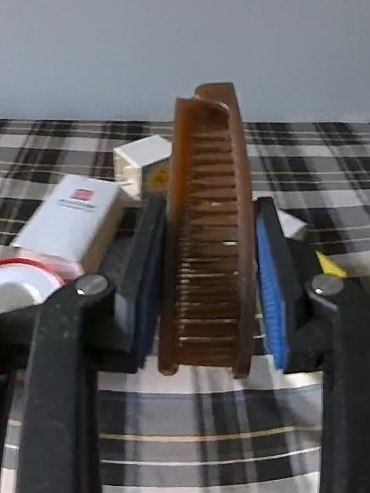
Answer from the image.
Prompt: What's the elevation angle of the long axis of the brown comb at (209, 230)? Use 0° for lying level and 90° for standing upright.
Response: 24°

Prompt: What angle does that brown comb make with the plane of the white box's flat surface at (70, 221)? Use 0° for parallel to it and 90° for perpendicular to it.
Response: 25°

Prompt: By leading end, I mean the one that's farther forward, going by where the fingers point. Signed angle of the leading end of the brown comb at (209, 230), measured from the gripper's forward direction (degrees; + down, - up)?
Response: -34

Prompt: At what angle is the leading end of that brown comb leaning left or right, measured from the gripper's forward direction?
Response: 1° right

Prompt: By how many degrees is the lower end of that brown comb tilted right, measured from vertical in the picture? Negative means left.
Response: -1

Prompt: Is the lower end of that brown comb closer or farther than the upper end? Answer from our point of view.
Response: closer

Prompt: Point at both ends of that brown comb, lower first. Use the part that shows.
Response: (207, 376) and (211, 82)

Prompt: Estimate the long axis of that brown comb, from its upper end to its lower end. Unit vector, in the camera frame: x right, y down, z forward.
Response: (-0.04, 0.94, -0.35)

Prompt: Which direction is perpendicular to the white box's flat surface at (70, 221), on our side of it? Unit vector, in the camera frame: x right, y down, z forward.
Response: (0.07, -0.71, -0.70)

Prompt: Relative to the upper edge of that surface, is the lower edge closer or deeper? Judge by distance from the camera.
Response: closer

